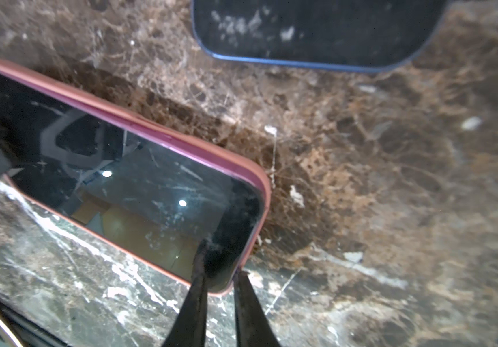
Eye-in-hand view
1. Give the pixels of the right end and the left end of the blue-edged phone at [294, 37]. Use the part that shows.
[428, 44] and [191, 31]
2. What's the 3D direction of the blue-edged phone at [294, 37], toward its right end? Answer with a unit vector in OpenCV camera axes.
(0.98, 0.20, -0.08)
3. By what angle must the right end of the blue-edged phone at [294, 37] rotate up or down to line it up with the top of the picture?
turn it up by 3°
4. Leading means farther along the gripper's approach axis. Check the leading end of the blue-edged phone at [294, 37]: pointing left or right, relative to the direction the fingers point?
left
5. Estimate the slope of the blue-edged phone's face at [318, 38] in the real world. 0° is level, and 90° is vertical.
0°
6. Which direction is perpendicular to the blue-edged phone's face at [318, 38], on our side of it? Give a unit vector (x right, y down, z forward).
(-0.14, 0.35, -0.93)
